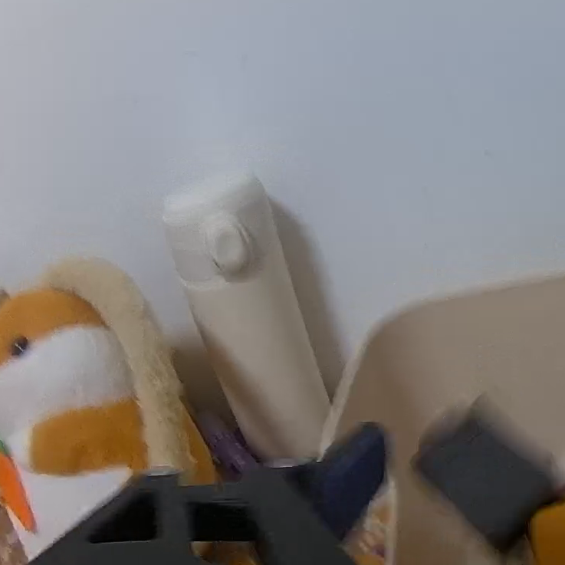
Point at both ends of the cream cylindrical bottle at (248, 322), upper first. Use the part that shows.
(203, 182) and (305, 458)
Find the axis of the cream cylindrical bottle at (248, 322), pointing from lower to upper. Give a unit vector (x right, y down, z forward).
x=-0.29, y=-0.88, z=-0.37
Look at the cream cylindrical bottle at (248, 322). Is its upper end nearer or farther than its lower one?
Nearer.
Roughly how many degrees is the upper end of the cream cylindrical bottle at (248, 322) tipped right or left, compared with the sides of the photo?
20° left.
